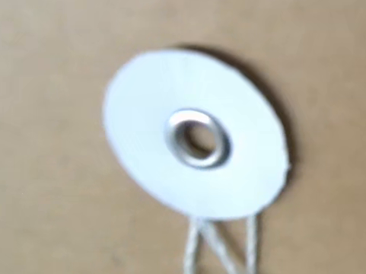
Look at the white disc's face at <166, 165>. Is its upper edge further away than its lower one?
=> Nope
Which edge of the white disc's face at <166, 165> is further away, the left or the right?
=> The left edge
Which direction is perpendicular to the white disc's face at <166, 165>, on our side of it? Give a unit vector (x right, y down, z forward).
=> x=-0.50, y=0.49, z=-0.71
